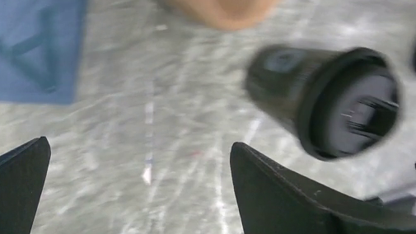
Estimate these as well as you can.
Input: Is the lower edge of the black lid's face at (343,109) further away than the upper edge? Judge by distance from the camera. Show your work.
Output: Normal (right, down, forward): (0.46, 0.37, -0.81)
Result: Yes.
